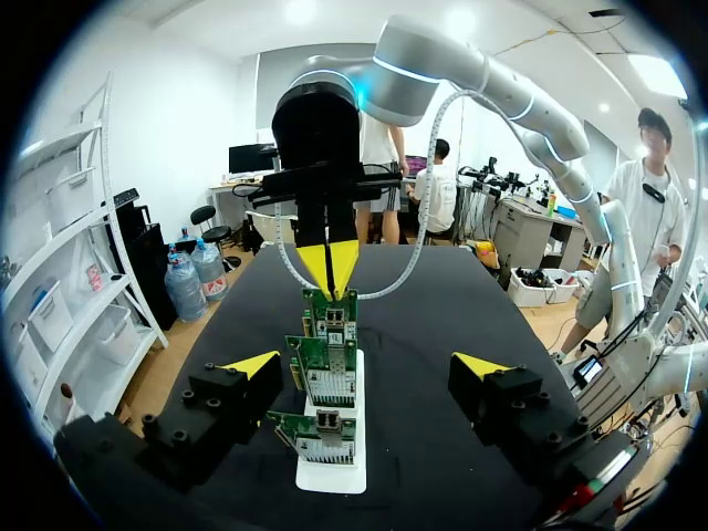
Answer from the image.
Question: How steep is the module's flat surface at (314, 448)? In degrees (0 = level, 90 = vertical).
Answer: 86 degrees

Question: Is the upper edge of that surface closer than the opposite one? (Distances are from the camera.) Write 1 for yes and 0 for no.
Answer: 1

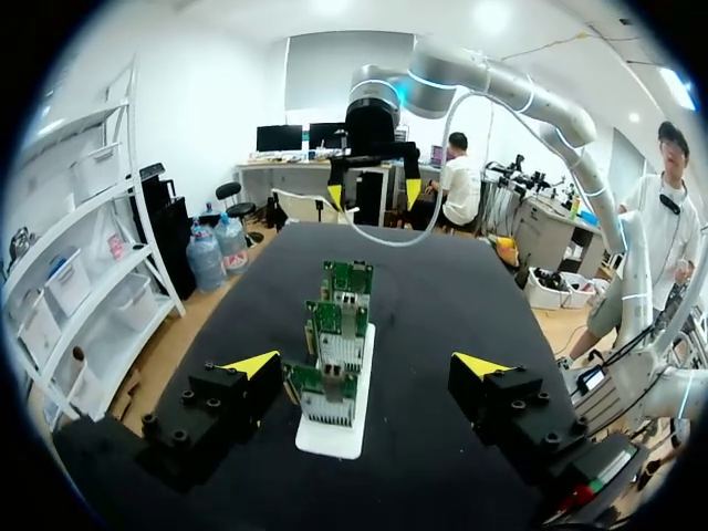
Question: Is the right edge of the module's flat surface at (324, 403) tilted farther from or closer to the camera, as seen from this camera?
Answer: closer

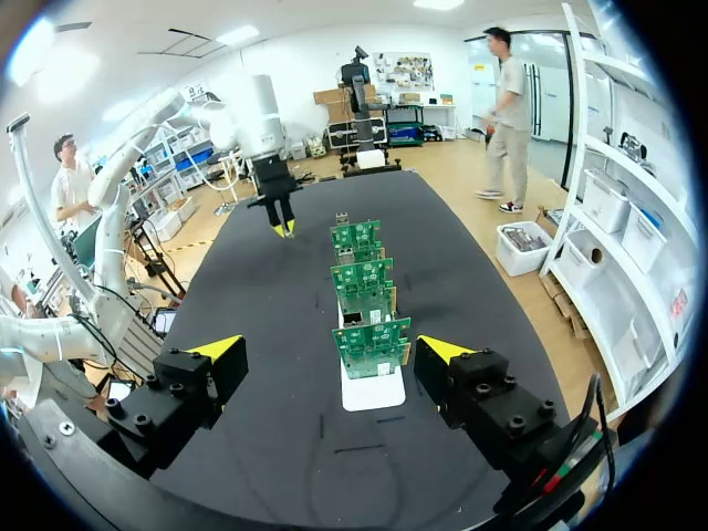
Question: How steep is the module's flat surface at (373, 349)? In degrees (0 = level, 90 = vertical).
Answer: 90 degrees

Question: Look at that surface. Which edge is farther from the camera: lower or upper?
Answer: lower

